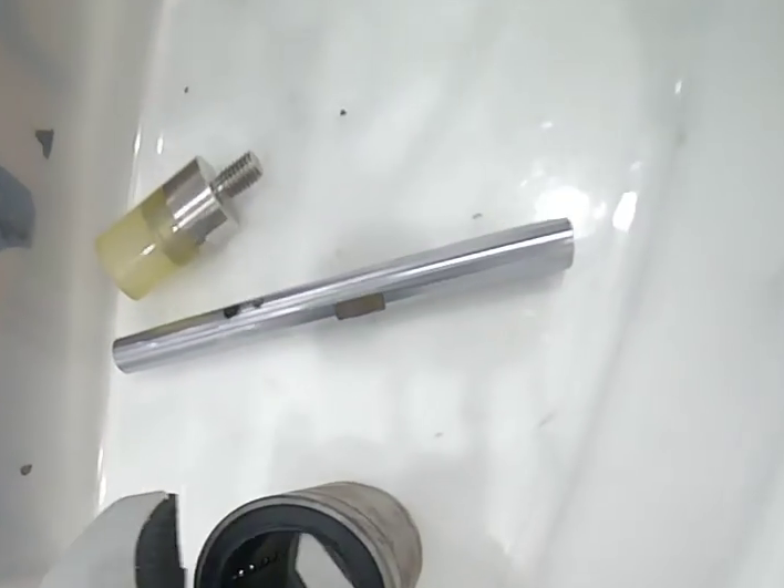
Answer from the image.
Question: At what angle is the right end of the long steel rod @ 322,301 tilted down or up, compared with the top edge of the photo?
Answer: Up by 14 deg.

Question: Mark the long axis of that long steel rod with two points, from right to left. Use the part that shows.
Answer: 575,240 and 111,357

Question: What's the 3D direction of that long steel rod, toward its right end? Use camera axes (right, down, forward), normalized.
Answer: (0.98, -0.18, -0.05)

